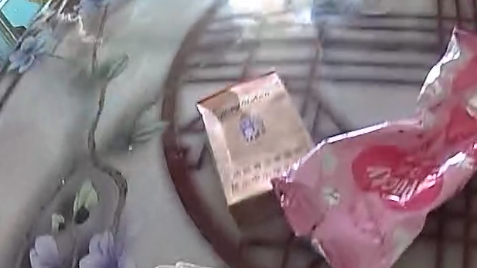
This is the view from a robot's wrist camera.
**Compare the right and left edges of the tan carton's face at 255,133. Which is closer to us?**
right

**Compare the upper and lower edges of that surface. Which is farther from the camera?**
upper

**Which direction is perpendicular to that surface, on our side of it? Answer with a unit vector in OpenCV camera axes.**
(-0.28, -0.62, -0.73)

